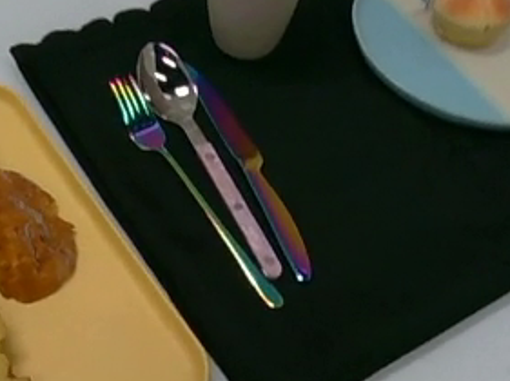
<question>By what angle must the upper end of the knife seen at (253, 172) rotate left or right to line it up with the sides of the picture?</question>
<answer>Turn it right by 29 degrees</answer>
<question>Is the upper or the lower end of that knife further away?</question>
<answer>The upper end</answer>
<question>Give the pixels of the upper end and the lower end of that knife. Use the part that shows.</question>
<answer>(192, 63) and (312, 277)</answer>
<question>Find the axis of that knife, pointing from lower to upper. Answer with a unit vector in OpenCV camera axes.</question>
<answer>[-0.41, -0.74, 0.54]</answer>
